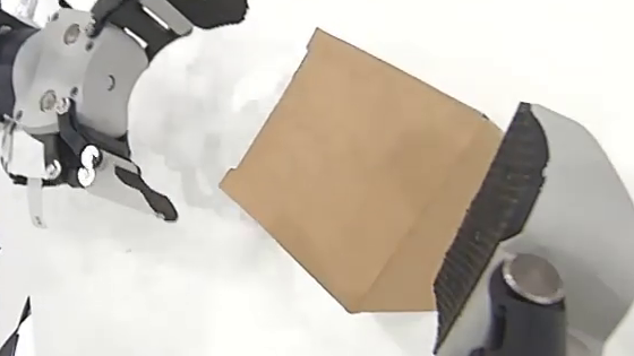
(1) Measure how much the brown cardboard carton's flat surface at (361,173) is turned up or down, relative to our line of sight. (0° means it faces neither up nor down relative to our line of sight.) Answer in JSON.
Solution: {"direction": "up", "degrees": 11}
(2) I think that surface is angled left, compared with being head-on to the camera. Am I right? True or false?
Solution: True.
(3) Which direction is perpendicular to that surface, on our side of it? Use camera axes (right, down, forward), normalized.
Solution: (-0.53, -0.16, -0.83)
